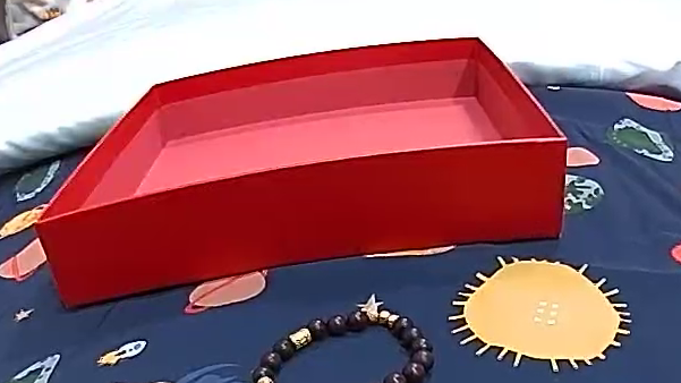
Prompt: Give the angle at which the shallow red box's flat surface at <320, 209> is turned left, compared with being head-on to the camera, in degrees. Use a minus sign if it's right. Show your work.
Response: Normal (right, down, forward): [-0.01, 0.43, -0.90]
Result: 2

